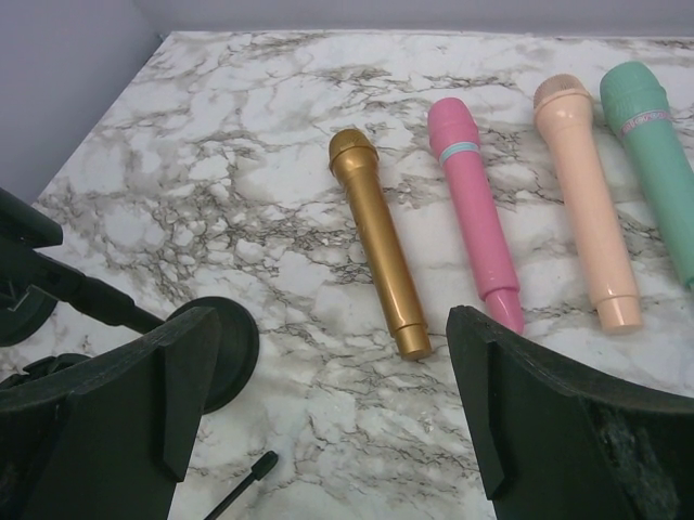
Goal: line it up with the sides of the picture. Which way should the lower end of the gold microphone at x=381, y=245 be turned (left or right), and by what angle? Turn it left by 18 degrees.
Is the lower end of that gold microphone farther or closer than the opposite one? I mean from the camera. Closer.
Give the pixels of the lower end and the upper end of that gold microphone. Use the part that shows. x=417, y=359 and x=344, y=130
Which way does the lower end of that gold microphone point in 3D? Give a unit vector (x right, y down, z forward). x=0.23, y=0.85, z=-0.48
